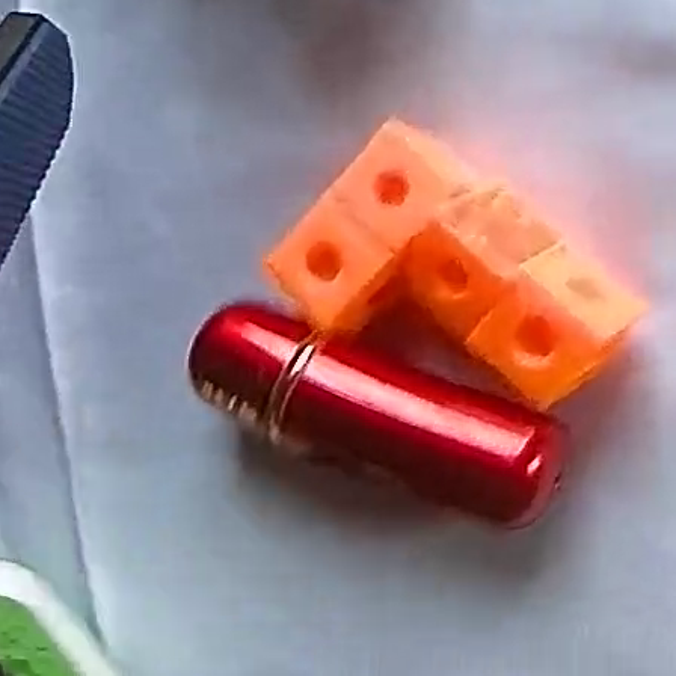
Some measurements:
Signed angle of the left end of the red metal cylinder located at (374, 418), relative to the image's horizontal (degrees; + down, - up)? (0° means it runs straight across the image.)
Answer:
-22
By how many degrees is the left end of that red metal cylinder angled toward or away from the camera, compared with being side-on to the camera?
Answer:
15 degrees away from the camera
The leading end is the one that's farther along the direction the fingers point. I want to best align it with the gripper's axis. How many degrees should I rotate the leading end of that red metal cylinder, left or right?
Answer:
turn it 62 degrees right
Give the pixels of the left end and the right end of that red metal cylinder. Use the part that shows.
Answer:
(196, 337) and (559, 482)
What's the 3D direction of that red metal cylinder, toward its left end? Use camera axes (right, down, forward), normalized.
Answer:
[-0.87, -0.38, 0.31]
